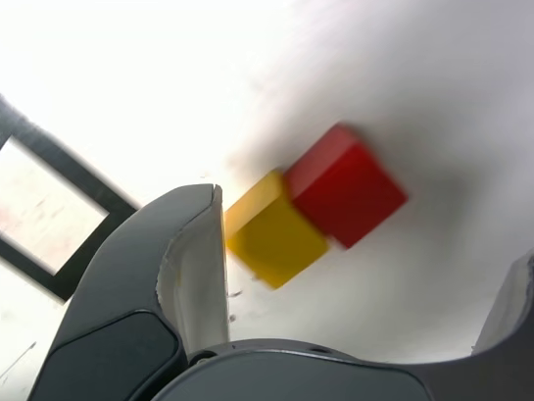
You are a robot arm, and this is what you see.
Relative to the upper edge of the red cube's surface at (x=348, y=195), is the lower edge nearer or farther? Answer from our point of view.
Farther
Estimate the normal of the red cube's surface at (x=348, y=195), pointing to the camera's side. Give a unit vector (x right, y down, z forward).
x=0.06, y=0.37, z=-0.93
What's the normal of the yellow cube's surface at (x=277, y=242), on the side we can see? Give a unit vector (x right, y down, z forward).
x=0.04, y=0.39, z=-0.92
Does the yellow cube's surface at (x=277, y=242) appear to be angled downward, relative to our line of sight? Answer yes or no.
Yes
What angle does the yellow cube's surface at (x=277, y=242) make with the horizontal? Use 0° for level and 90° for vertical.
1 deg
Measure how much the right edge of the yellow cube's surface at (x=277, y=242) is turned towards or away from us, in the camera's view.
Away by 4 deg
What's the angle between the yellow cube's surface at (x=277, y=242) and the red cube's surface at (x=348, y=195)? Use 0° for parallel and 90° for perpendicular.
2 deg
